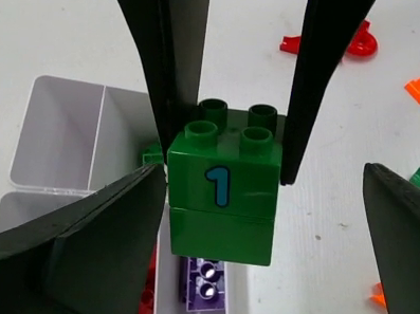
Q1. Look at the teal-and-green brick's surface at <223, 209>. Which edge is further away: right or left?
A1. The left edge.

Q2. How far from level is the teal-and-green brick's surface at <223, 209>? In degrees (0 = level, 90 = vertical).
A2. 56°.

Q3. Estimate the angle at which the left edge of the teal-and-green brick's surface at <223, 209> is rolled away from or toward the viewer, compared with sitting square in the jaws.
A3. Away from the viewer by 5°.

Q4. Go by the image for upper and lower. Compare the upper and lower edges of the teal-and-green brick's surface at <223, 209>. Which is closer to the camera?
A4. The upper edge.

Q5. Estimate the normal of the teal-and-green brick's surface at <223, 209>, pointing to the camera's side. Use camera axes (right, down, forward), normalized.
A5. (-0.22, 0.51, -0.83)

